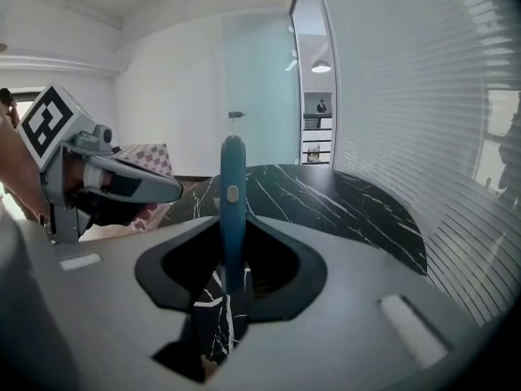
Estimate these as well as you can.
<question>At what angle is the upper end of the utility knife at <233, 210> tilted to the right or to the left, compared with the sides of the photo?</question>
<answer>0 degrees</answer>
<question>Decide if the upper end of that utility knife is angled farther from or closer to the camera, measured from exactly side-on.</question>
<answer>Closer to the camera</answer>
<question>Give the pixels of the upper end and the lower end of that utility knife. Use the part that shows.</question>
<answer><233, 135> and <233, 293></answer>
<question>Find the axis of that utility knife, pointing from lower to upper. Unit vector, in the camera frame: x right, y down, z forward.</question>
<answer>x=0.00, y=-0.98, z=-0.19</answer>
